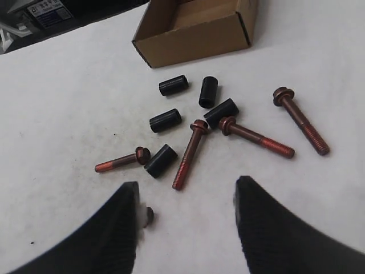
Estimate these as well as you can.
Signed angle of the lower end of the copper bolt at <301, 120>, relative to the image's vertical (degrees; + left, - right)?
-37

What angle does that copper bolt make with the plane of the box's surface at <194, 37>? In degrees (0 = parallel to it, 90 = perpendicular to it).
63°

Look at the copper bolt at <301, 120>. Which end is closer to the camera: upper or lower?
Lower

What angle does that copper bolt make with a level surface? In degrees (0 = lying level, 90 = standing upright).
3°

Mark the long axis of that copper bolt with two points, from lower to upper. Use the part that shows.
<326, 154> and <277, 89>

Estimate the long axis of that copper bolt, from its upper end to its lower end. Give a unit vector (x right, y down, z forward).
x=0.25, y=0.74, z=-0.62

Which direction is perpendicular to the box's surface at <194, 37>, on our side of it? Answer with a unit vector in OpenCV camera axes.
x=-0.20, y=0.82, z=-0.54

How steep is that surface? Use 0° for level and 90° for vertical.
87°

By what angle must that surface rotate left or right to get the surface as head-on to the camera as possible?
Turn it 12° right

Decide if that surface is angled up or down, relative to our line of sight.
Down

